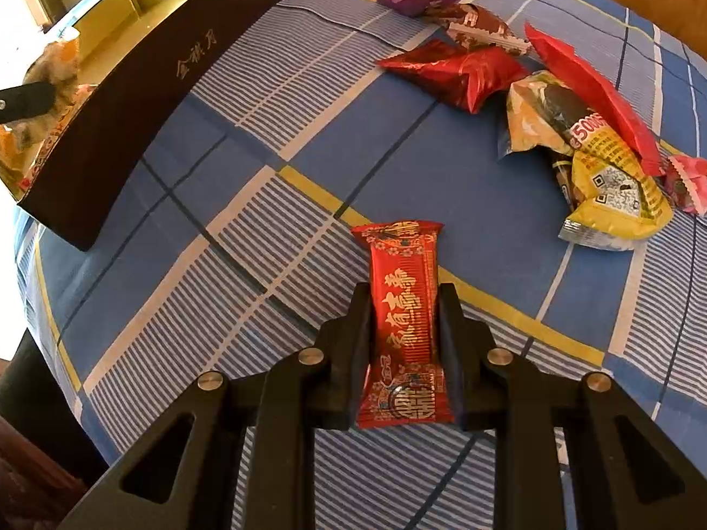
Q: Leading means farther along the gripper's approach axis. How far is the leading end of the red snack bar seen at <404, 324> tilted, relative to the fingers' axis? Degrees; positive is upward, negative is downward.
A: 53
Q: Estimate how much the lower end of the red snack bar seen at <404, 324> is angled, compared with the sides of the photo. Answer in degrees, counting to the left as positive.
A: -1
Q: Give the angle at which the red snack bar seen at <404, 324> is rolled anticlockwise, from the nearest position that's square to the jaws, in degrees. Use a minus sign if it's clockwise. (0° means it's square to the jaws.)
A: 1
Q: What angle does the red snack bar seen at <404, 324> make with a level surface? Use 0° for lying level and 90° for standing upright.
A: 6°
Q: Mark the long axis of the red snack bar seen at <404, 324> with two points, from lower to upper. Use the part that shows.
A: <405, 427> and <402, 221>
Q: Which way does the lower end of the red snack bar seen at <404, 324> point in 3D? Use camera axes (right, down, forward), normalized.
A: (-0.03, 0.98, -0.20)
